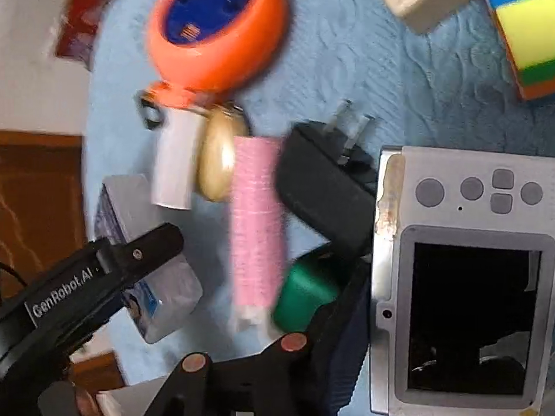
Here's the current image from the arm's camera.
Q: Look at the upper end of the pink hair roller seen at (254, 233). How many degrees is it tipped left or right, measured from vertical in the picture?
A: 2 degrees left
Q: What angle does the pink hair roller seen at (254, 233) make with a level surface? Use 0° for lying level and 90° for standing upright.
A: 6 degrees
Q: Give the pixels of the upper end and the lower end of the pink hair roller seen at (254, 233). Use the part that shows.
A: (256, 136) and (262, 330)
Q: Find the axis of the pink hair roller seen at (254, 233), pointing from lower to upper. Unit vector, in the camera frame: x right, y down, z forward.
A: (0.00, -1.00, 0.02)
